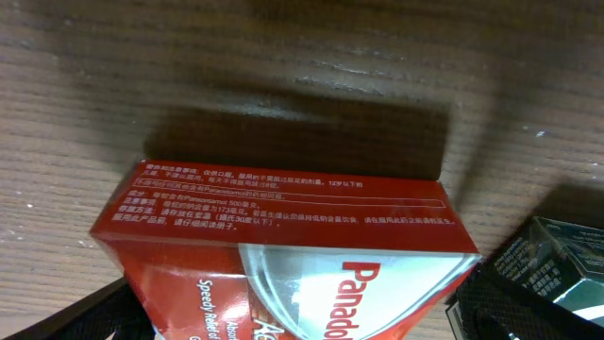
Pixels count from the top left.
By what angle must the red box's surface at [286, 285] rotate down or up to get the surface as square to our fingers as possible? turn it up by 6°
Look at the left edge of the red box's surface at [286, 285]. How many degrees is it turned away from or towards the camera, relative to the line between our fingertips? towards by 2°
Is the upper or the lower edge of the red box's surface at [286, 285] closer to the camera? upper
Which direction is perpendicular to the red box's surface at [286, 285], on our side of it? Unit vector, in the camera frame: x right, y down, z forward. [0.02, 0.53, -0.85]
